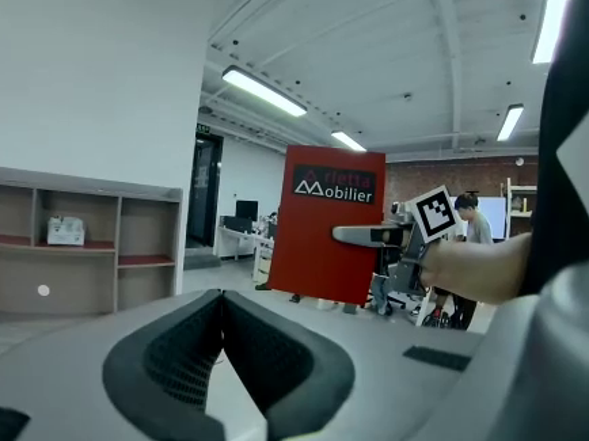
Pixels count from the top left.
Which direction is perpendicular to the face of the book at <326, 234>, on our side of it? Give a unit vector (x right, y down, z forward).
[-0.01, 0.06, -1.00]

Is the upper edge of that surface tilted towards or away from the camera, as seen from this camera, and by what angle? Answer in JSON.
{"direction": "towards", "degrees": 7}

